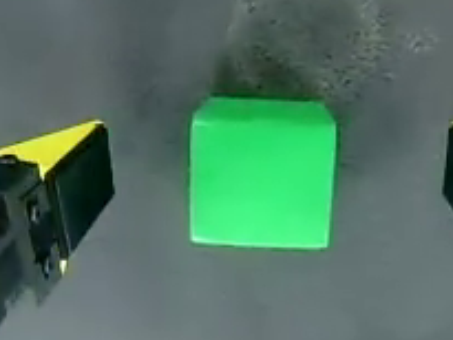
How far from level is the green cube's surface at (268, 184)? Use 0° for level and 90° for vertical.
2 deg
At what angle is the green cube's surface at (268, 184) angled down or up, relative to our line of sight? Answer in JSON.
{"direction": "down", "degrees": 19}
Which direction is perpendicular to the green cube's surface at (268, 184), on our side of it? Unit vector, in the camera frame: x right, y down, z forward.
(-0.08, 0.29, -0.95)
